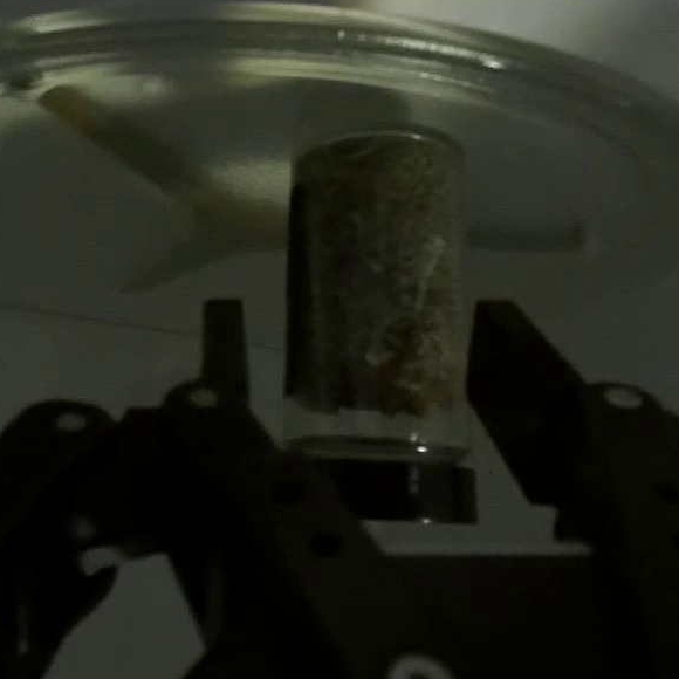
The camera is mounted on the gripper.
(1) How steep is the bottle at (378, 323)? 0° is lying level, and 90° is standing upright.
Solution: 86°.
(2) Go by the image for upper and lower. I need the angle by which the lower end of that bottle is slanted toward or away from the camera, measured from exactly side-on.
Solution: Toward the camera by 18°.
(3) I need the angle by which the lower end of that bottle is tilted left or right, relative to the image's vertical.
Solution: 0°.
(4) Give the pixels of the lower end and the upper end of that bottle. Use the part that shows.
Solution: (379, 521) and (377, 132)
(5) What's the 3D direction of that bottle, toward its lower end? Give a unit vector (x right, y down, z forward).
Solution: (-0.02, 0.96, -0.28)
